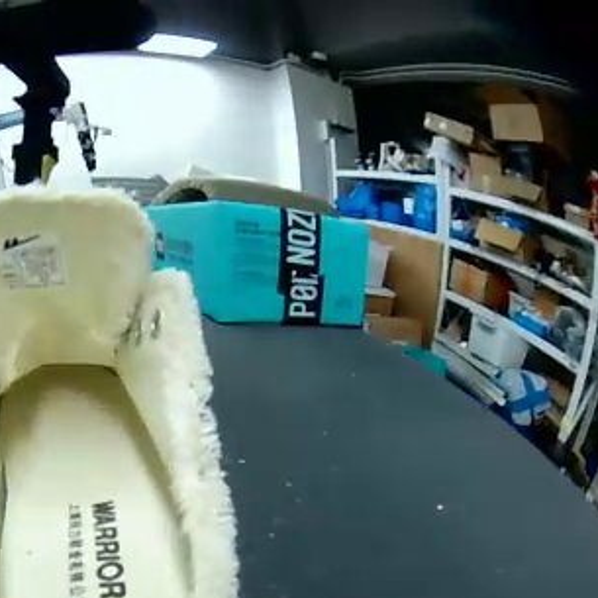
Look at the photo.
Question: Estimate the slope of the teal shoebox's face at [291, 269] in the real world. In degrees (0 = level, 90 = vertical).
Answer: 90°

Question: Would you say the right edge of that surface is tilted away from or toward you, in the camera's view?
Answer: Away

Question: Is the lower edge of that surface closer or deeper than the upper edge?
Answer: Deeper

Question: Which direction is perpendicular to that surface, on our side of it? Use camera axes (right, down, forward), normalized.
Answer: [0.54, 0.21, -0.82]

